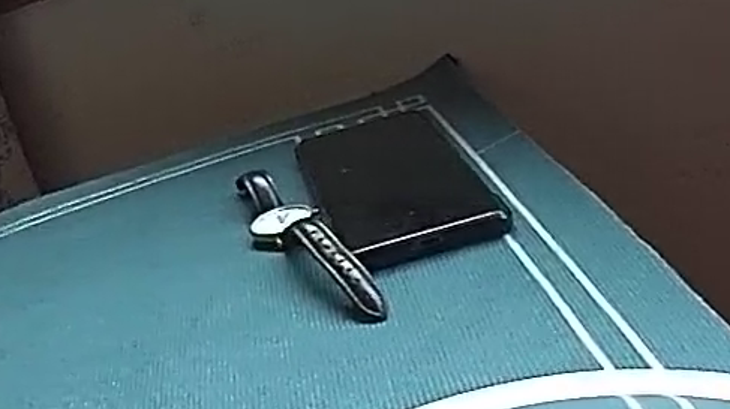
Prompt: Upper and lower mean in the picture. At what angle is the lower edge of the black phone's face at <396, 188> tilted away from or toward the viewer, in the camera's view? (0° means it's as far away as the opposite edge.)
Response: 67° toward.

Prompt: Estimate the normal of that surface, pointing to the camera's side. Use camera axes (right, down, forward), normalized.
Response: x=-0.22, y=-0.90, z=-0.39

